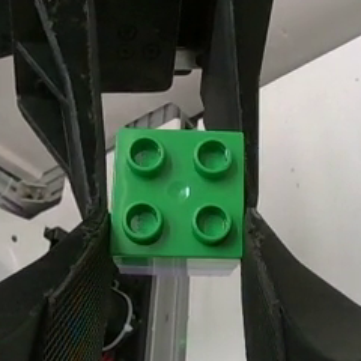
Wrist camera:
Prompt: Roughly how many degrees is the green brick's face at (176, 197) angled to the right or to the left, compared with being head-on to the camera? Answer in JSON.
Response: {"direction": "none", "degrees": 0}

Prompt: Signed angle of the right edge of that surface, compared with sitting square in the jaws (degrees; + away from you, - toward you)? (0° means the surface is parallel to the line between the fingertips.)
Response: 3

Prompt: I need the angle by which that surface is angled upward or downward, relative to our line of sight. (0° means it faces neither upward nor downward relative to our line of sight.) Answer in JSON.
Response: {"direction": "up", "degrees": 17}

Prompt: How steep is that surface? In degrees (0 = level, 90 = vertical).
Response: 45°

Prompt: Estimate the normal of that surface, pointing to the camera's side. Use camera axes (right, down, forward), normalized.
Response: x=0.01, y=-0.32, z=-0.95

